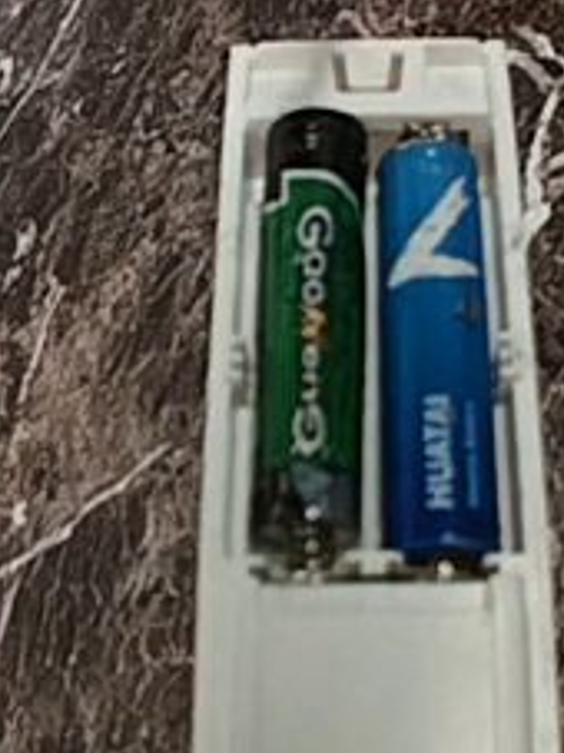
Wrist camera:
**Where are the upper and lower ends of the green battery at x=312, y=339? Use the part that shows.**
x=318, y=110 and x=307, y=569

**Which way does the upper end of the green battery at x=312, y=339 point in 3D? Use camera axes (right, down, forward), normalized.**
[0.03, -0.89, 0.45]

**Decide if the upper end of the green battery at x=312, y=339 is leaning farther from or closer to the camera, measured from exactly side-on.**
farther

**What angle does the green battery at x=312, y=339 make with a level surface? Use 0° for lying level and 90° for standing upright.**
1°

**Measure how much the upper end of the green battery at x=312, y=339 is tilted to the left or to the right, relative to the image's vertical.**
right by 1°

